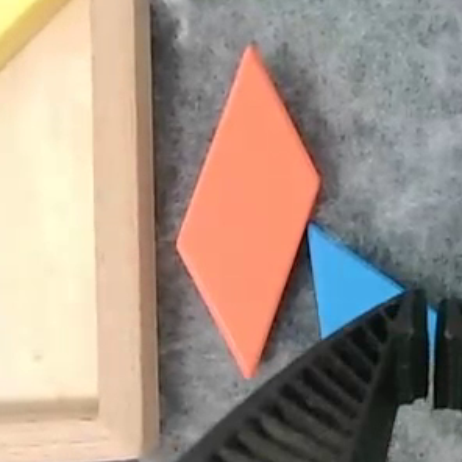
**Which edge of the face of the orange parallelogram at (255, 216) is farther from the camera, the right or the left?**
left

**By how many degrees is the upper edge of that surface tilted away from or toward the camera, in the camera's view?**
toward by 2°

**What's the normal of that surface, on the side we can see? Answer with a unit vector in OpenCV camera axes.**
(-0.17, 0.05, -0.98)

